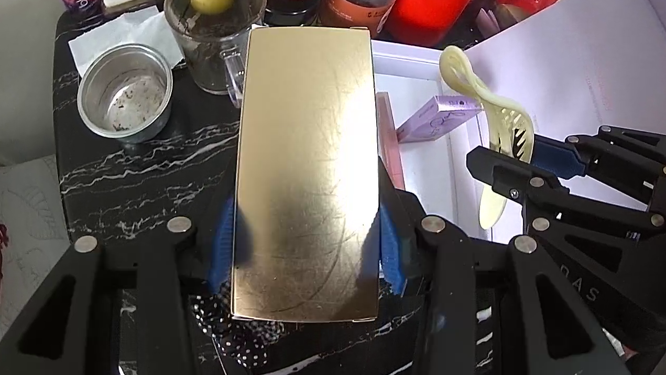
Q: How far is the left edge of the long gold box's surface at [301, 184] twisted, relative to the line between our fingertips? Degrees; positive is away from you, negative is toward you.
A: 0
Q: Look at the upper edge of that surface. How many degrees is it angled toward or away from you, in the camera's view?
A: 3 deg away from me
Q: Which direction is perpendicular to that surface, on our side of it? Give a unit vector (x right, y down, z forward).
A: (0.10, -0.04, -0.99)
